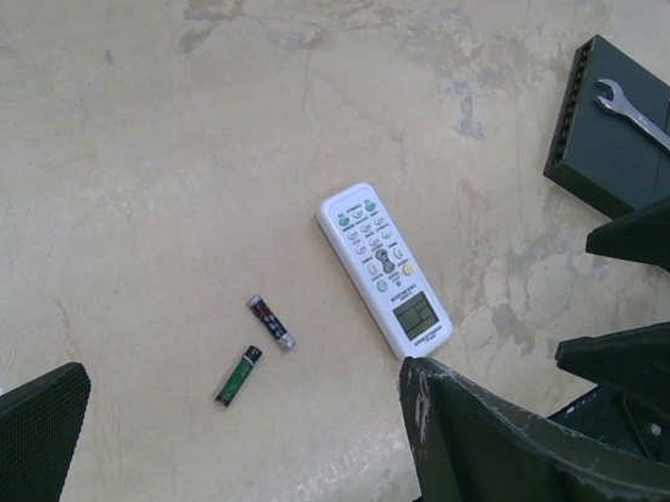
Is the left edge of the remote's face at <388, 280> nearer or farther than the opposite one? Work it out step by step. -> Normal (right, down, forward): x=0.40, y=-0.25, z=-0.88
Result: nearer
